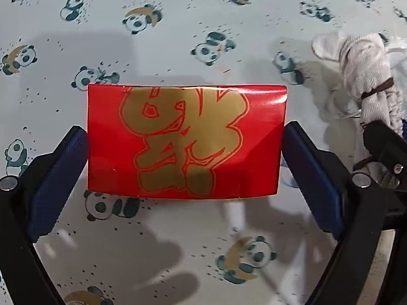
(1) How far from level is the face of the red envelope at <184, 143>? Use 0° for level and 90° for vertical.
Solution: 31°
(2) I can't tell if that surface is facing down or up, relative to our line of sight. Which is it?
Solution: down
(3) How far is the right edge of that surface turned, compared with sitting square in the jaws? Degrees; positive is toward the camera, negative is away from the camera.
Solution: 4
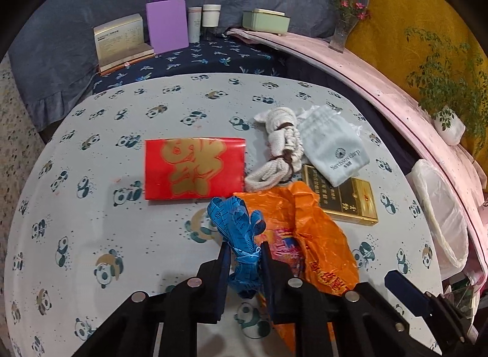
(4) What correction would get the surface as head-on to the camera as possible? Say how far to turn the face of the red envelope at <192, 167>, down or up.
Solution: turn it 3° up
